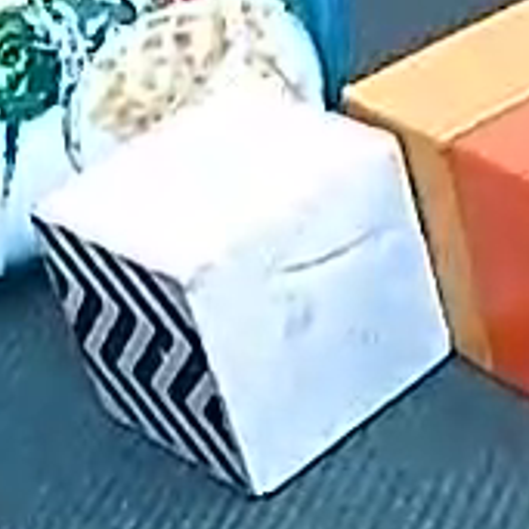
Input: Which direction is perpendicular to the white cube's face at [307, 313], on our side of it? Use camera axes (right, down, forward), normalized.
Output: x=0.60, y=0.27, z=-0.76
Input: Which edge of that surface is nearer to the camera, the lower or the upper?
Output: upper
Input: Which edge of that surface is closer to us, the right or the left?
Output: left
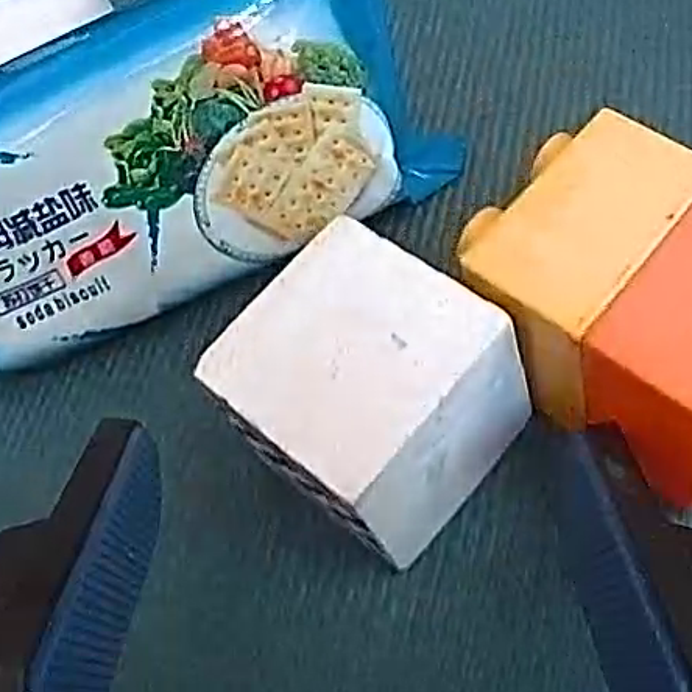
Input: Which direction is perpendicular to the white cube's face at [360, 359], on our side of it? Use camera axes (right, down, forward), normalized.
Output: x=-0.25, y=-0.46, z=-0.85
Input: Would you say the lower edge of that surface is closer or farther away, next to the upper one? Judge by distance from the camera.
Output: closer
